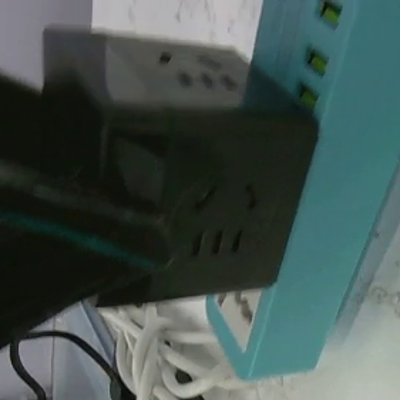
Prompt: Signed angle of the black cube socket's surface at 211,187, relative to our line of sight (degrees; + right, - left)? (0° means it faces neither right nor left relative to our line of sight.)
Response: 25

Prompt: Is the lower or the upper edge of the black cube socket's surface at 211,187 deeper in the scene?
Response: the lower edge

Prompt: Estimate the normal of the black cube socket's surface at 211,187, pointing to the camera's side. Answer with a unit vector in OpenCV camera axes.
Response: x=0.36, y=0.47, z=-0.81

